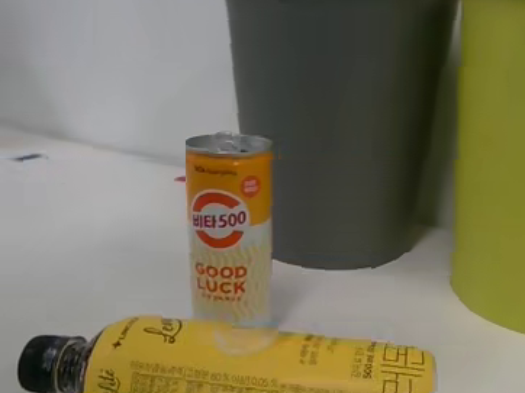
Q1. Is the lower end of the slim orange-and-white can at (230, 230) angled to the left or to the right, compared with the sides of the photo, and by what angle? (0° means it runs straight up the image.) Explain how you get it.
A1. Ends: lower (234, 327); upper (226, 132)
Result: right by 2 deg

